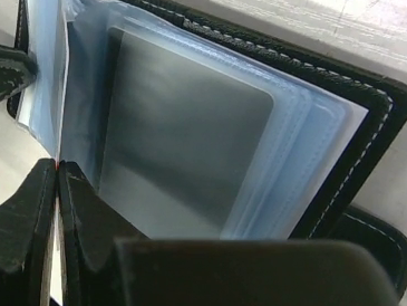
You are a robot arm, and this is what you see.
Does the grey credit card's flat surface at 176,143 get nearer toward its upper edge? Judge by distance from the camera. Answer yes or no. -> Yes
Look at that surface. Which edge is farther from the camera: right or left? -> Left
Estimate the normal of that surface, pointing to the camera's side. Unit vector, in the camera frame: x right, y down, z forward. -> x=-0.55, y=0.32, z=-0.77
